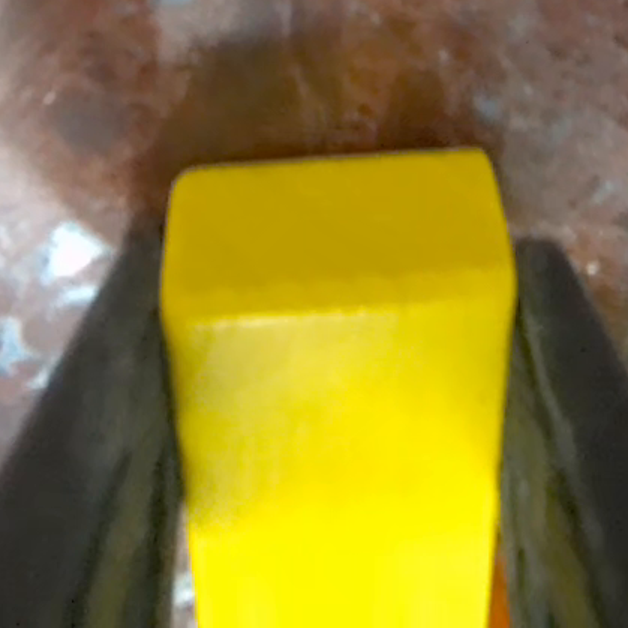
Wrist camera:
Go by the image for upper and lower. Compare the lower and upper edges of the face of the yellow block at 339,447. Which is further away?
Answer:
The lower edge
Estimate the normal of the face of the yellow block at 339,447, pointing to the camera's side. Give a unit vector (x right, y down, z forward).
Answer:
[0.06, 0.76, -0.65]
